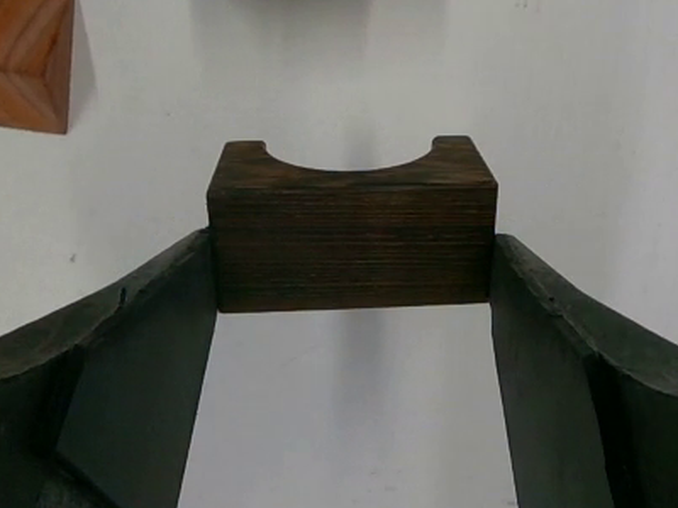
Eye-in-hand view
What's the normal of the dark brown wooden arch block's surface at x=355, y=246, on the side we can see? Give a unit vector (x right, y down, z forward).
x=0.01, y=0.45, z=-0.89
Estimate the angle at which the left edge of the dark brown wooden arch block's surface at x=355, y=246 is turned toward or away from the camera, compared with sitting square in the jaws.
4 degrees toward the camera
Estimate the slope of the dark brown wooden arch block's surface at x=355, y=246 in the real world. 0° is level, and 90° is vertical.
3 degrees
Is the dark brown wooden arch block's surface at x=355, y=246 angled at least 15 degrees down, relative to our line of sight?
yes
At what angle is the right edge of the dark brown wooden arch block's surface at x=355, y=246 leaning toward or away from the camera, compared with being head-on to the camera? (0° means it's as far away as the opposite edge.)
2 degrees away from the camera
